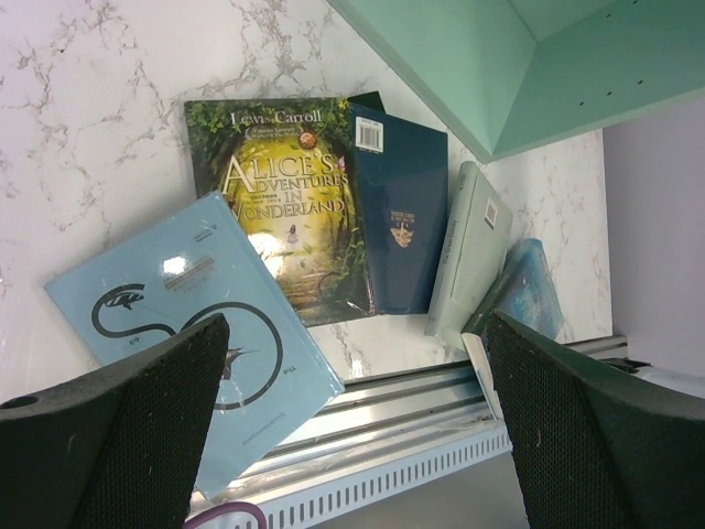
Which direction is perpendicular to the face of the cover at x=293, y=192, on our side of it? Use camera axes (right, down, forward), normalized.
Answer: [0.28, -0.03, -0.96]
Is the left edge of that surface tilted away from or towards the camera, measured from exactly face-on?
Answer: Towards the camera
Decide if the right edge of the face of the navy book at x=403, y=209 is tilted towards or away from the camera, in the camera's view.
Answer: Away from the camera
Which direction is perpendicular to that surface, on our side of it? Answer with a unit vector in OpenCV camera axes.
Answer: [0.56, -0.03, -0.83]
